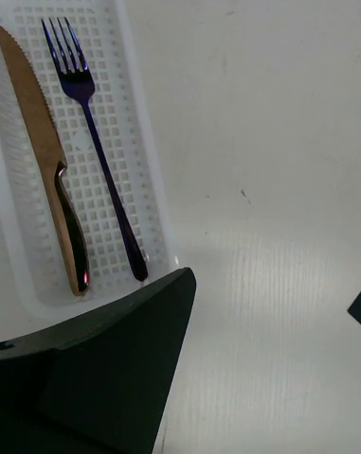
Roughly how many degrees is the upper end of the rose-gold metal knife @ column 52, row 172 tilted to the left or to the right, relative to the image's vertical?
left by 16 degrees
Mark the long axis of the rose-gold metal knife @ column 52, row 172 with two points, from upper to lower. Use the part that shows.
column 10, row 27 and column 85, row 293
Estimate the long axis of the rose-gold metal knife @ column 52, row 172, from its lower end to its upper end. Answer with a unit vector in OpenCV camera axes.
[-0.25, -0.97, 0.07]
